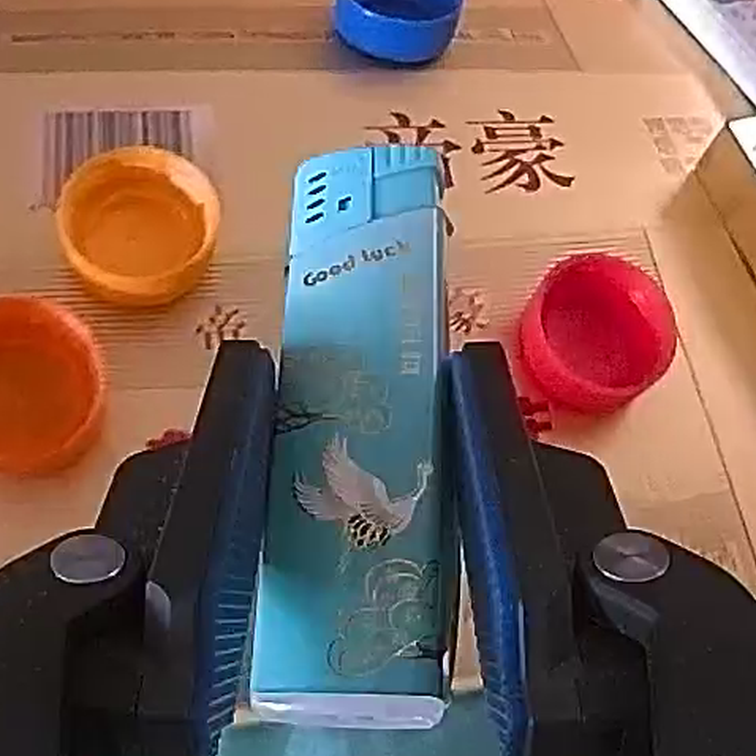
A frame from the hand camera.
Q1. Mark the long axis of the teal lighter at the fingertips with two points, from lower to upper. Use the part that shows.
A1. (349,727) and (375,144)

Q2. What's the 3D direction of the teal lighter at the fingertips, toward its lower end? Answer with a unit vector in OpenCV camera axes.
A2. [-0.03, 0.92, -0.38]

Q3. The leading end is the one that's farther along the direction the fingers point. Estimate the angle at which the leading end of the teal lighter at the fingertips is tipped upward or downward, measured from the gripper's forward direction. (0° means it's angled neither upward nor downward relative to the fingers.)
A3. 37° upward.

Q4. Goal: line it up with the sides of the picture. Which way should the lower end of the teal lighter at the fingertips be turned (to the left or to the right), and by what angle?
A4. Turn it 3° to the right.

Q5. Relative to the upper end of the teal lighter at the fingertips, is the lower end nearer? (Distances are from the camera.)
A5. Yes.

